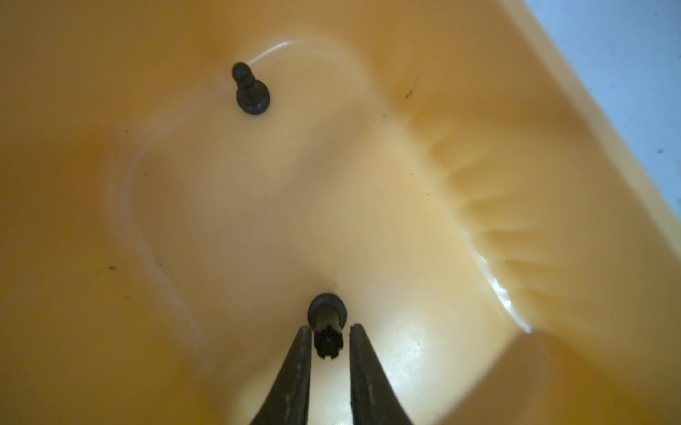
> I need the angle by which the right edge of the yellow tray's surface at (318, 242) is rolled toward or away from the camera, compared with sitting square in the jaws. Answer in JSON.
{"direction": "away", "degrees": 3}
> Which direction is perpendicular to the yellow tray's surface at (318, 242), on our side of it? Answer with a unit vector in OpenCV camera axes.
(0.10, -0.05, -0.99)
